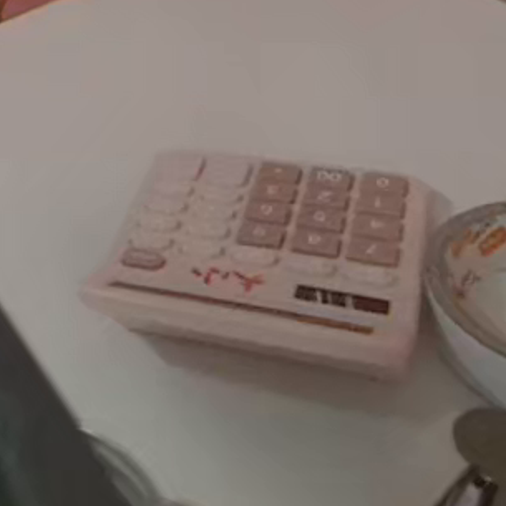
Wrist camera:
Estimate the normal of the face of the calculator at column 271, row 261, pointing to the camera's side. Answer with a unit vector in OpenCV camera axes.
x=-0.06, y=-0.83, z=-0.55
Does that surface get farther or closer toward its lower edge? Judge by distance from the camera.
closer
